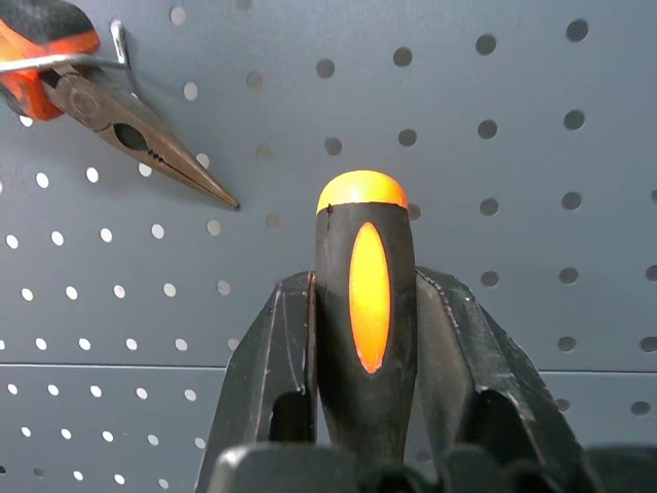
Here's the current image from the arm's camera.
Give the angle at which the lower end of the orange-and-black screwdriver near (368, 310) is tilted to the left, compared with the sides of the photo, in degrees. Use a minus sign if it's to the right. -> -2
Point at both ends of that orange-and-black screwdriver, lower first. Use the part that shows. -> (374, 462) and (362, 171)
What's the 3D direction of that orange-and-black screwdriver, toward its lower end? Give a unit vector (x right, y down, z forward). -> x=0.02, y=0.98, z=-0.18
